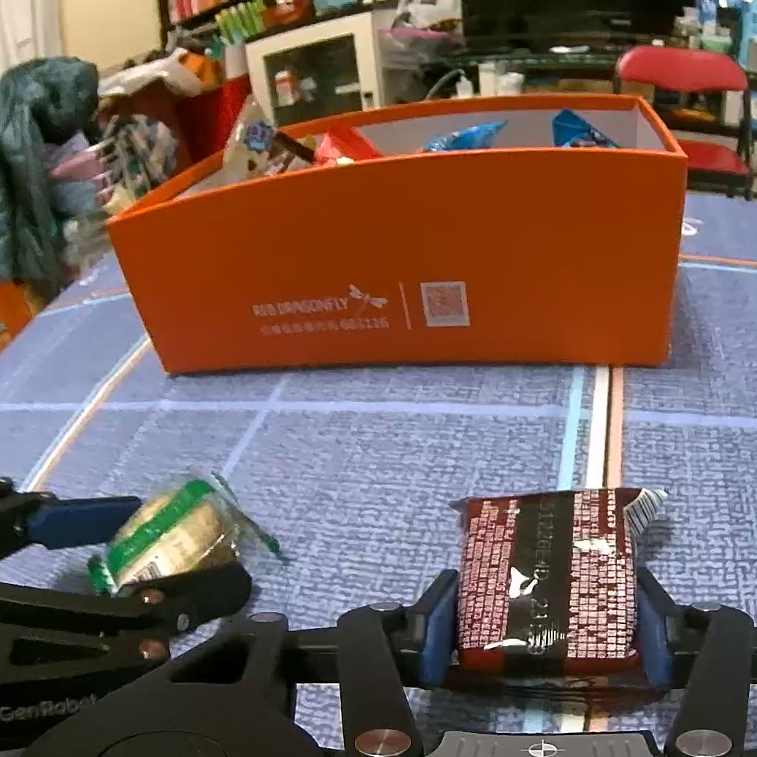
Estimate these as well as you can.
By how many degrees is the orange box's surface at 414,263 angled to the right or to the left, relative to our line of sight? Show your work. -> Normal (right, down, forward): (-0.27, 0.62, -0.74)
Result: 16° left
